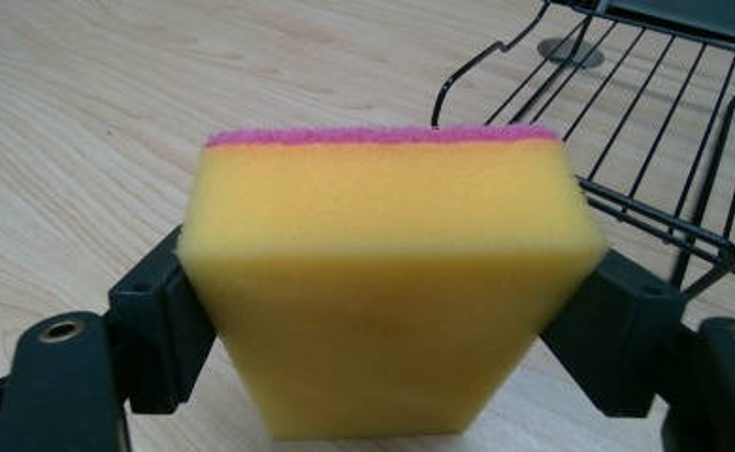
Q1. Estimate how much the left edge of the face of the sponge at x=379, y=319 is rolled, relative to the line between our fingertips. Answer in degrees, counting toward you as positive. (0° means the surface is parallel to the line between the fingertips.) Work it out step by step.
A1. Normal (right, down, forward): x=0.07, y=0.72, z=-0.69
Line between the fingertips: x=1.00, y=0.01, z=0.07
Result: 2

